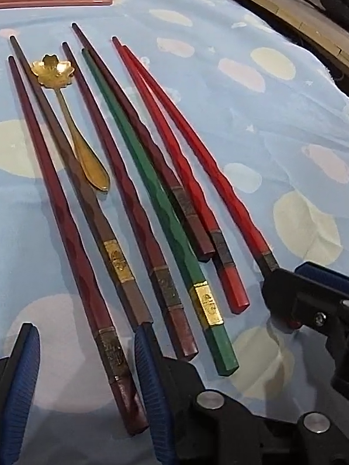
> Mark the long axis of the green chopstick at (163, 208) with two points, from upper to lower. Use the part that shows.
(83, 48) and (231, 374)
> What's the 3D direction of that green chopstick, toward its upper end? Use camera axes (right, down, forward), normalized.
(-0.36, -0.81, 0.46)
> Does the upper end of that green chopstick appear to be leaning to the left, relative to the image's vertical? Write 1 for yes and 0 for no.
1
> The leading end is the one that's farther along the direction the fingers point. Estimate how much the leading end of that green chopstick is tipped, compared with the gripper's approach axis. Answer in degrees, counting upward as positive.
42
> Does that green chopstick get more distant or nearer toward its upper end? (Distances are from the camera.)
More distant
